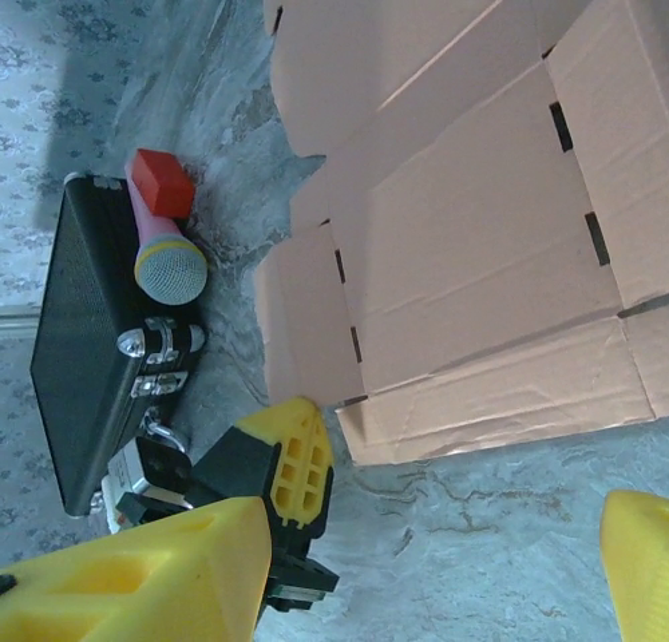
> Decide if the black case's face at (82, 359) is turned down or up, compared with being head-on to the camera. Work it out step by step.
Normal (right, down, forward): [-0.79, 0.08, -0.61]
Result: Down.
